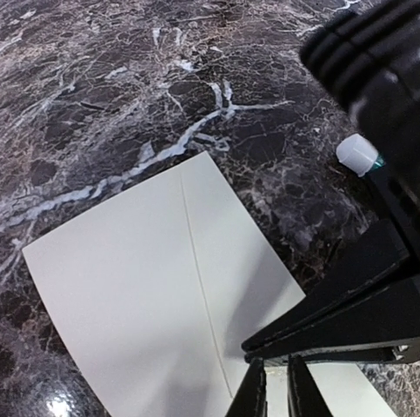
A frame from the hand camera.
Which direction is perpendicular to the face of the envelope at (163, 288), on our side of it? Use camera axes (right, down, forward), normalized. [0.13, -0.39, -0.91]
